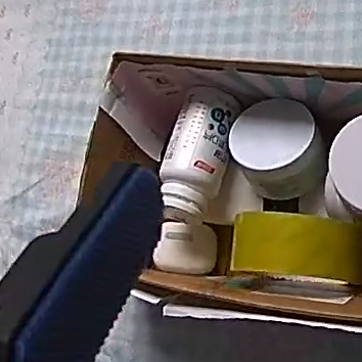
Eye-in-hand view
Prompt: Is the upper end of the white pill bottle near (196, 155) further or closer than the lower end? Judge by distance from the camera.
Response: further

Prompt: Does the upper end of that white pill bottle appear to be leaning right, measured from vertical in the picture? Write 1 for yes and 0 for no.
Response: 1

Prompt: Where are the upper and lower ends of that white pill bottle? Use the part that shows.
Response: (214, 89) and (180, 222)

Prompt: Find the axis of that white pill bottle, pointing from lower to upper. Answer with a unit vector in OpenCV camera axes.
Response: x=0.26, y=-0.94, z=0.23

